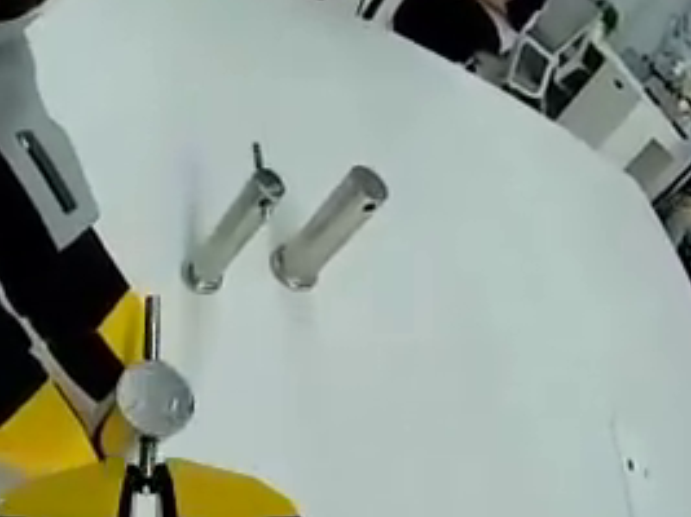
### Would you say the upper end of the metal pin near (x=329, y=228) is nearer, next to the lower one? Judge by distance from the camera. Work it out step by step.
Ends: upper (x=376, y=173); lower (x=282, y=281)
Axis, lower to upper (right, down, forward): [0.57, -0.58, -0.58]
Result: Yes

